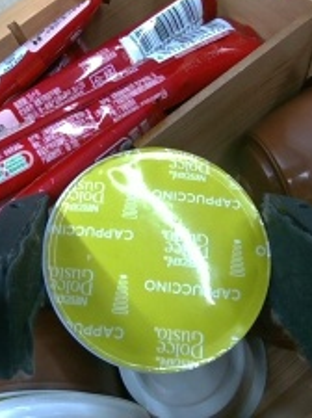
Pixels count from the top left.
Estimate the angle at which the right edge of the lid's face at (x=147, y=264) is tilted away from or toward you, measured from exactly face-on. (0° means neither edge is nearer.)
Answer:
2 degrees away from me.
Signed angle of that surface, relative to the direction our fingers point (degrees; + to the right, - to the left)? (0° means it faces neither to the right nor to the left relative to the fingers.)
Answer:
-3
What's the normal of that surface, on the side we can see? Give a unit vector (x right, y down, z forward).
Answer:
[0.06, -0.26, -0.96]
